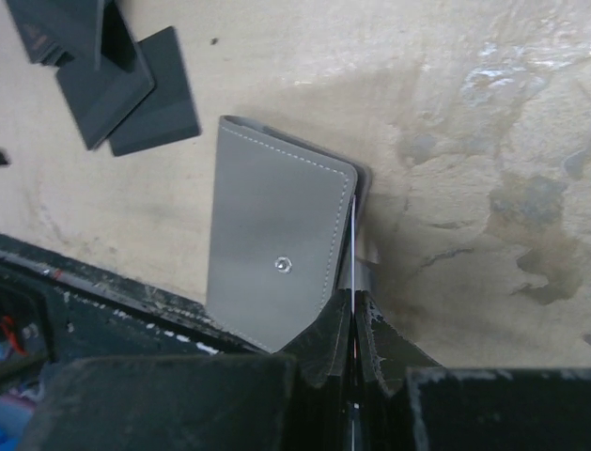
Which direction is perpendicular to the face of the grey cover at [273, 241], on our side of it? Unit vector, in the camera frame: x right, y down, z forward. (-0.62, 0.18, -0.76)
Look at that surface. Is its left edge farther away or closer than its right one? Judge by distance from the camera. farther away
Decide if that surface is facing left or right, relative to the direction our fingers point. left
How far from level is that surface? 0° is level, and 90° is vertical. 5°
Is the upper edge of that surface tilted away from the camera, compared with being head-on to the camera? nope
